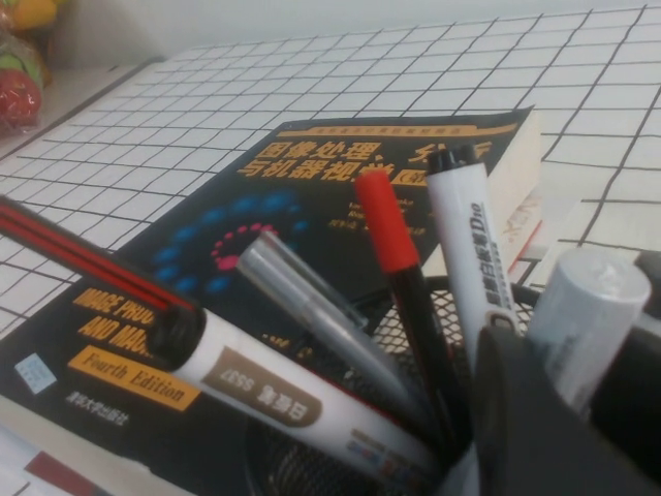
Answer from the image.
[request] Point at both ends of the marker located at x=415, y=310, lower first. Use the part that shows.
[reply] x=465, y=458 and x=369, y=172
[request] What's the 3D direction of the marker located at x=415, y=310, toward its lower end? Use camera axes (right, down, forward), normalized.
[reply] (0.33, 0.92, 0.22)
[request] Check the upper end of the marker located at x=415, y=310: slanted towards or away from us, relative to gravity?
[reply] Away
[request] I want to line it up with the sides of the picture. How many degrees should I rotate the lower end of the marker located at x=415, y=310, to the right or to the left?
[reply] Turn it 18° left
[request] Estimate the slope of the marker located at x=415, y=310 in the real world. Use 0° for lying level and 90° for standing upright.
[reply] 70°
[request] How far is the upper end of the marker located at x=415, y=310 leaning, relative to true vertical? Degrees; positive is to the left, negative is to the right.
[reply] 3
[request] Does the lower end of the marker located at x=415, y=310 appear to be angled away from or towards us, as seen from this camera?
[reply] Away
